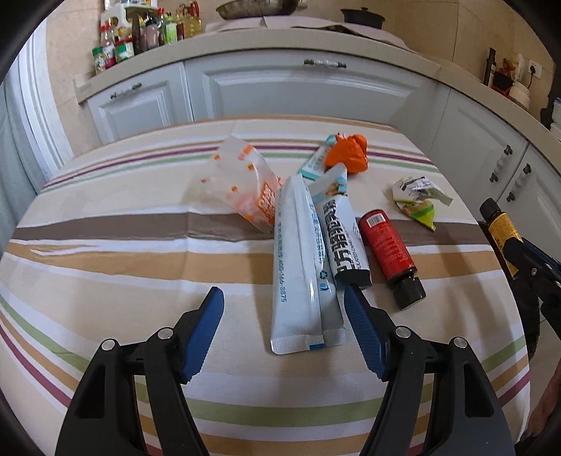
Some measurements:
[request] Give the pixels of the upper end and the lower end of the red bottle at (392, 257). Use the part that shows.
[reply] (368, 212) and (414, 303)
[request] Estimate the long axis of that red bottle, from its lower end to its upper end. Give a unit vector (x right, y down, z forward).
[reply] [-0.24, -0.78, 0.58]
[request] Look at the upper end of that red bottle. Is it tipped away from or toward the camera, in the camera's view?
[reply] away from the camera
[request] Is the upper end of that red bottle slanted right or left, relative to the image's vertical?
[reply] left
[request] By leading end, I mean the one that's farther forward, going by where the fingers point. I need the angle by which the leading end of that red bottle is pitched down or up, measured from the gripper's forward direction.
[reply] 40° up
